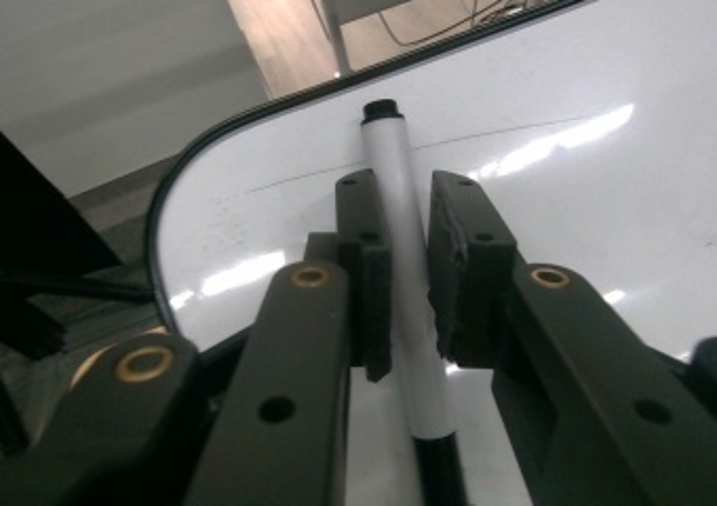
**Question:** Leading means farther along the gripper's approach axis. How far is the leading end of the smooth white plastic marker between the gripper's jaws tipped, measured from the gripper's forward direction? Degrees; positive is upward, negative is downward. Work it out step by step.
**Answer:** Ends: upper 385,100; lower 433,439
Axis, lower to upper (right, down, forward): [-0.14, -0.99, -0.01]
Fingers: [0.03, -0.30, 0.95]
Result: 73

